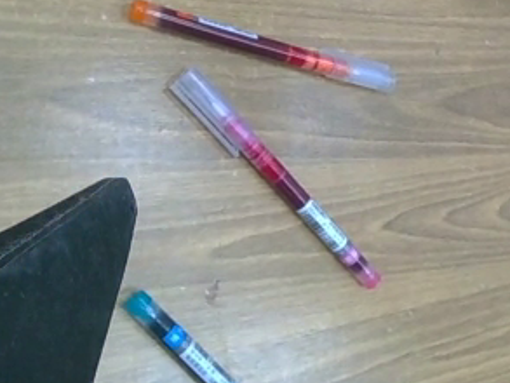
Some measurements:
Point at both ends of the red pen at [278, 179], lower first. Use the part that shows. [377, 283] and [179, 75]
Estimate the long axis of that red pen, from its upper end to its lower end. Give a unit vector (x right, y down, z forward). (0.66, 0.68, 0.31)
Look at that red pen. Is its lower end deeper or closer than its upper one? deeper
